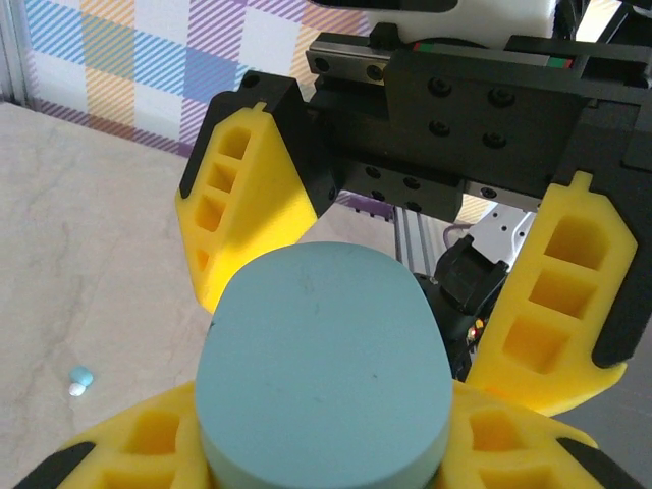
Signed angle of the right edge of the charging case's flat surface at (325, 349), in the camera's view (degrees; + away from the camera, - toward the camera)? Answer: 0
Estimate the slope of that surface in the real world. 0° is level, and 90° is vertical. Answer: 17 degrees
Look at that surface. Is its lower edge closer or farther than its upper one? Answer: closer
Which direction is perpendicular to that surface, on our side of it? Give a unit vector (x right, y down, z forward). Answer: (0.01, -0.82, -0.57)
